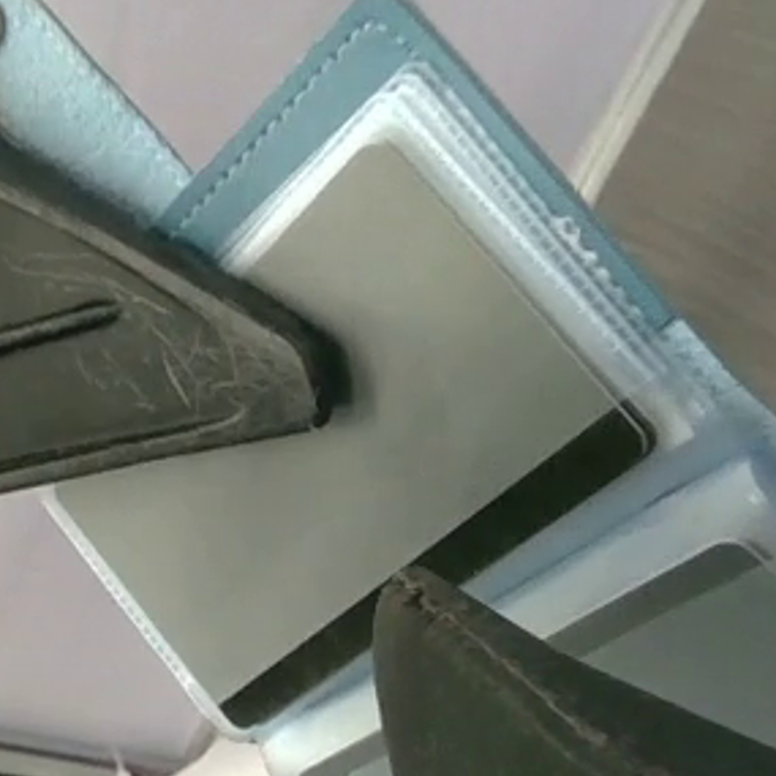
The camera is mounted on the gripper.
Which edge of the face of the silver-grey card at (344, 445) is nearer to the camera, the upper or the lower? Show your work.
Normal (right, down, forward): [-0.32, 0.29, -0.90]
Result: upper
